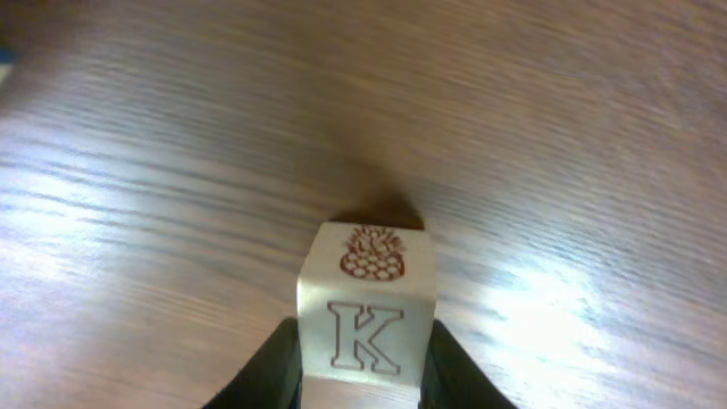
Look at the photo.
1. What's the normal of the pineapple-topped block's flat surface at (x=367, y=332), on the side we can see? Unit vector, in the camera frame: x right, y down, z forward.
[-0.10, 0.37, -0.92]
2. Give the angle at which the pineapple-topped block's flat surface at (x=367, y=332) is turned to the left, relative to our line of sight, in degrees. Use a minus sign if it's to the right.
7
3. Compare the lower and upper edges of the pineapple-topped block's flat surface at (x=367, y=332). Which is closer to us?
the upper edge
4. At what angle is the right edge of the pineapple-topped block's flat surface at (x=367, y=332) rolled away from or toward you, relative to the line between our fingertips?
toward me by 6 degrees
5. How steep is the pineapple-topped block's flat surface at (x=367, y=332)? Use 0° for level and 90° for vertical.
4 degrees
